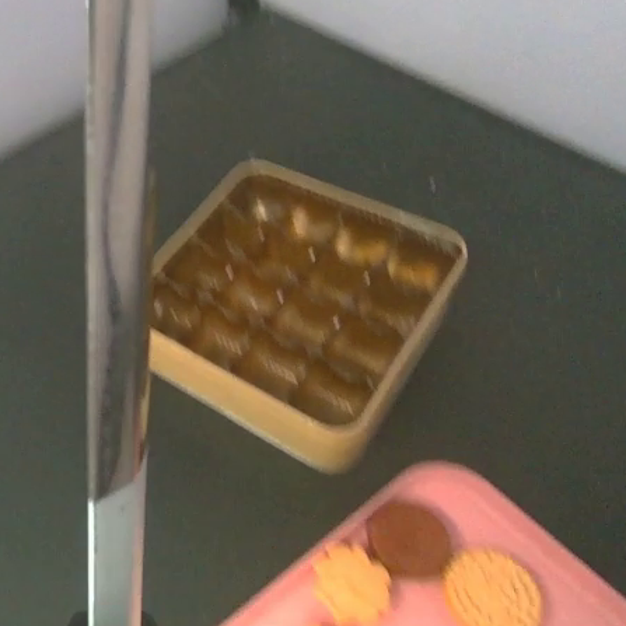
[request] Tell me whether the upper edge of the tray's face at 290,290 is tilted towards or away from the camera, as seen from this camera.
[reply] Away
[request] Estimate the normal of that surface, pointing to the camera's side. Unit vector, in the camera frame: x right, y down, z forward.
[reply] x=0.06, y=-0.56, z=-0.83
